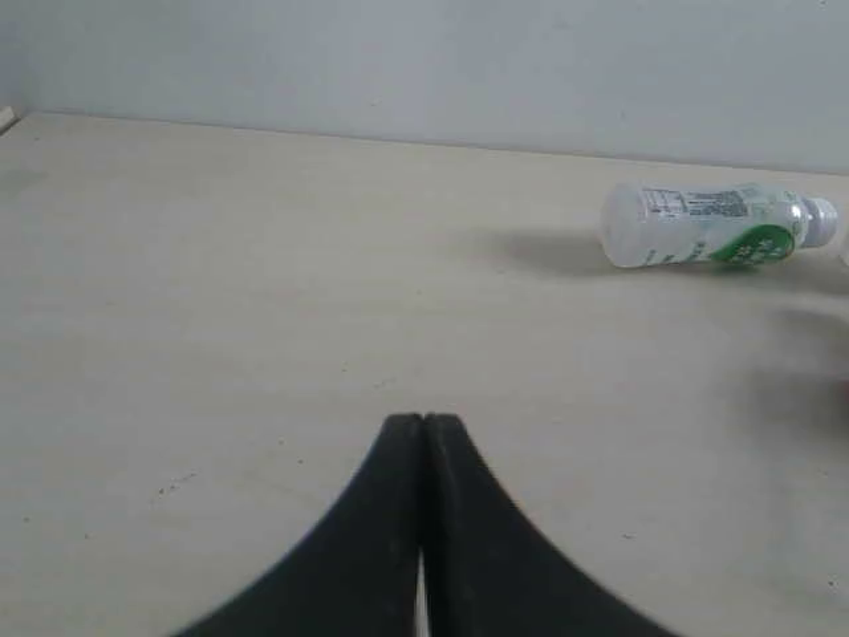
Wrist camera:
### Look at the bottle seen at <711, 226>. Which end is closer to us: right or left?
left

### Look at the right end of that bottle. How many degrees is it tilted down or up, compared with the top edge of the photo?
up by 2°

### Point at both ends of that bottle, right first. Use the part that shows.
<837, 222> and <601, 229>

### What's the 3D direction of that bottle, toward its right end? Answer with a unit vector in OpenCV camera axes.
[0.98, -0.05, 0.17]

